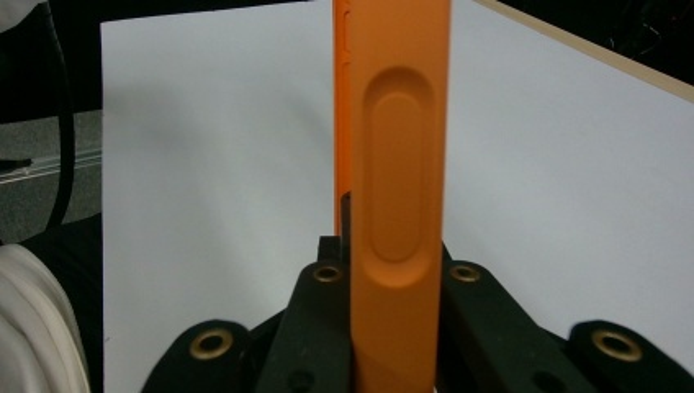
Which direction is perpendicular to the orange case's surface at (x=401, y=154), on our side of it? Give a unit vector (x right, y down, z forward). x=-0.02, y=0.24, z=-0.97
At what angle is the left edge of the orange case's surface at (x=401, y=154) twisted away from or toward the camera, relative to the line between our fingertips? away by 1°
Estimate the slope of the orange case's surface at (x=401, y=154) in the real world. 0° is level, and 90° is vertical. 58°
